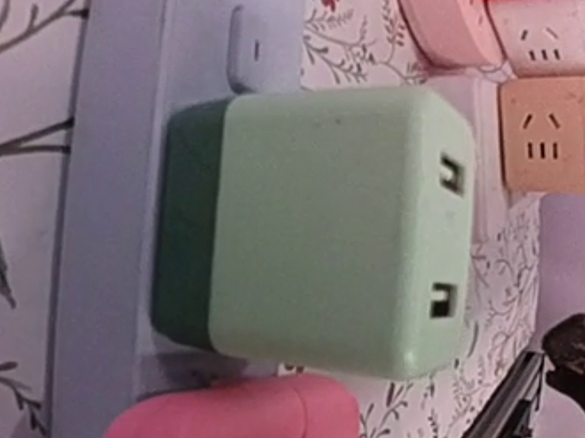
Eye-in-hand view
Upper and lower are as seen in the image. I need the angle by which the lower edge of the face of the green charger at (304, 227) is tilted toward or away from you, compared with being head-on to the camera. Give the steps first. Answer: Normal (right, down, forward): (-0.49, -0.09, -0.87)
Result: 5° toward
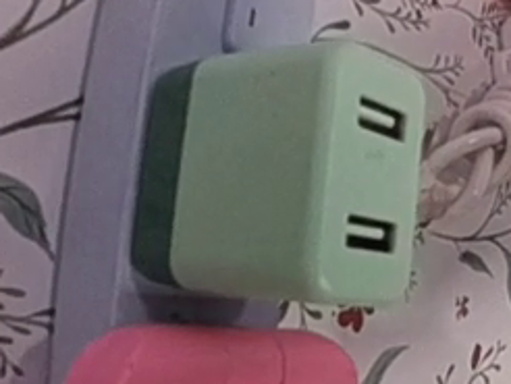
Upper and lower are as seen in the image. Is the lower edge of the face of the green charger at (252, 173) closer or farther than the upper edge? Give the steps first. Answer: Normal (right, down, forward): (-0.69, -0.17, -0.70)
Result: Closer
